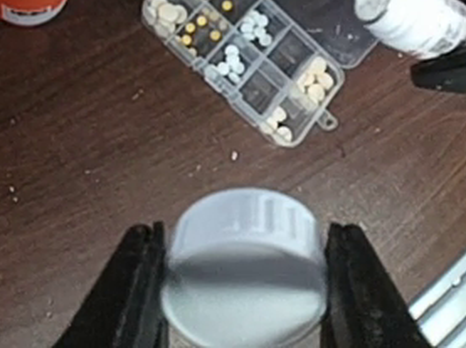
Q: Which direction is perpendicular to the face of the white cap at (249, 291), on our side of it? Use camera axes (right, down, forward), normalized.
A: [-0.06, 0.42, -0.91]
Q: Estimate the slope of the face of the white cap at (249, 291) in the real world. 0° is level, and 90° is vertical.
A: 37°.
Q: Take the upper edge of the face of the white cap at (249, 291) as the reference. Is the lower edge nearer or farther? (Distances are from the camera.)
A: Farther.
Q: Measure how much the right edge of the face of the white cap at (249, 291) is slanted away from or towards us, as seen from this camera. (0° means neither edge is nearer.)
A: 3° towards us.
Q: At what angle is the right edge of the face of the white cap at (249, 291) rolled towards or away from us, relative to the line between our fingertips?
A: 3° towards us.
